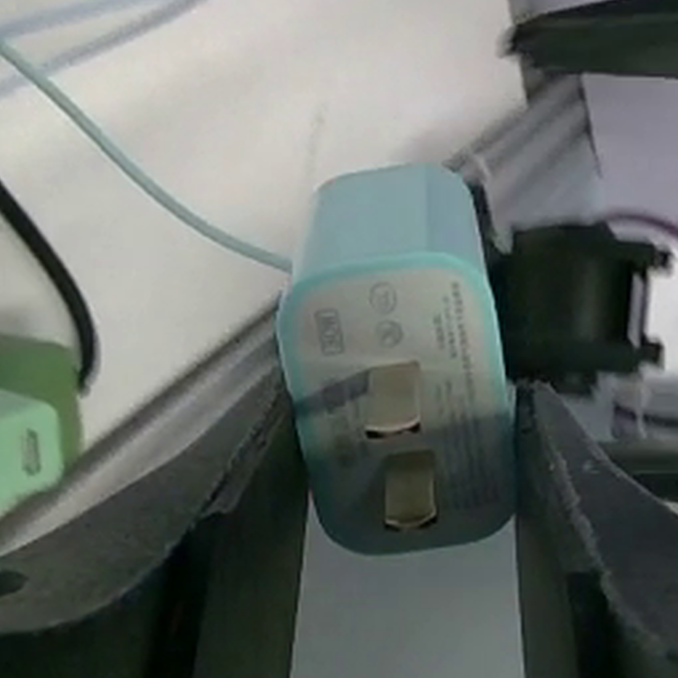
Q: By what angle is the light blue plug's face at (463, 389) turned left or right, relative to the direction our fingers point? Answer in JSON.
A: {"direction": "right", "degrees": 2}
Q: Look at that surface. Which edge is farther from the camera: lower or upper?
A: Lower
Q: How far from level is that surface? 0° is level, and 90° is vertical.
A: 62°
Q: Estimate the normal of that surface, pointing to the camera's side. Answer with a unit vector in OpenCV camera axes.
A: (-0.09, 0.45, -0.89)
